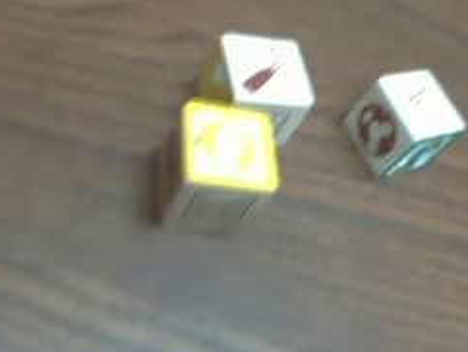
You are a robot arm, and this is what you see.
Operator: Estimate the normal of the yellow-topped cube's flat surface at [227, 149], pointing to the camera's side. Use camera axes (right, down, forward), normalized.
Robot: (0.35, -0.50, -0.79)
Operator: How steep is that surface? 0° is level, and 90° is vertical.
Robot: 1°
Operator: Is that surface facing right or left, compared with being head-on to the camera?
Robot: Right
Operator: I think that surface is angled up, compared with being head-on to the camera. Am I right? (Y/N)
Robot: Y
